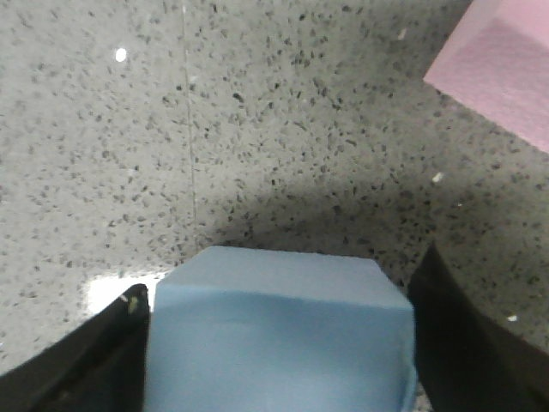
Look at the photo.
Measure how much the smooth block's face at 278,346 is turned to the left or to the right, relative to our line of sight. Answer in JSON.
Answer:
{"direction": "left", "degrees": 3}
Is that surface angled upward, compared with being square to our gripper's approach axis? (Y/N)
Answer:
Y
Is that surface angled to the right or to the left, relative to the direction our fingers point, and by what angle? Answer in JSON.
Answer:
{"direction": "left", "degrees": 3}
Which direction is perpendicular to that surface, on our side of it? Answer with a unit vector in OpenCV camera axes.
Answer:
[-0.06, 0.00, -1.00]
